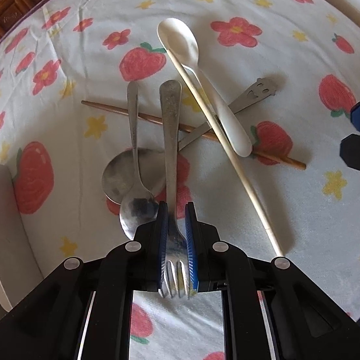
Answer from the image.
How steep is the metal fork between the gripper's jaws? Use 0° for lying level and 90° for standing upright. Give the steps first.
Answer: Ends: upper (167, 80); lower (178, 297)
Axis, lower to upper (right, down, forward): (-0.05, -0.99, 0.11)
Up: (-0.15, -0.15, -0.98)
Result: 3 deg
